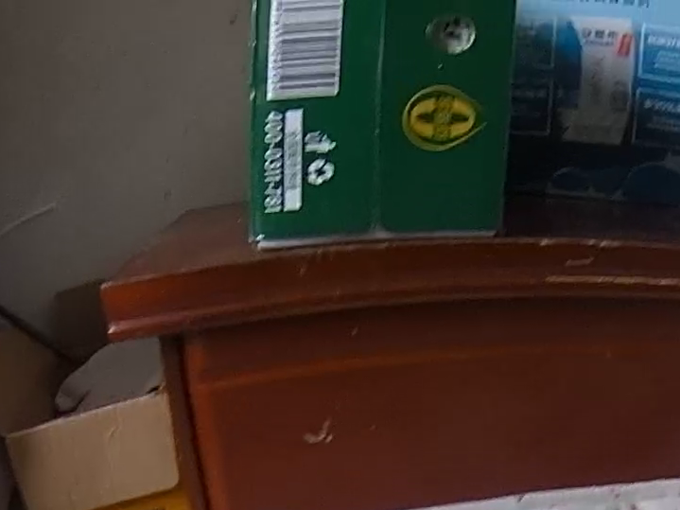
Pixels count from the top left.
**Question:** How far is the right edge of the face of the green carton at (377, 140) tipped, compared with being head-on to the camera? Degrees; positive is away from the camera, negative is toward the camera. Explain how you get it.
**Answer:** Normal (right, down, forward): (0.01, 0.15, -0.99)
Result: 3

